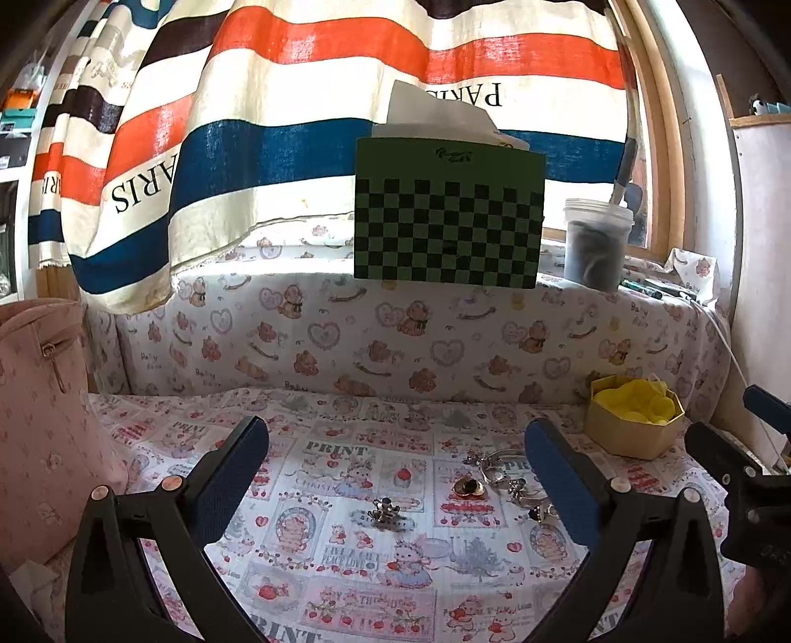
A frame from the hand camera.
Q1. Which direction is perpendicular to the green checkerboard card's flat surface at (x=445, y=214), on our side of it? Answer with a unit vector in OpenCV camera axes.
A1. [-0.07, 0.35, -0.93]

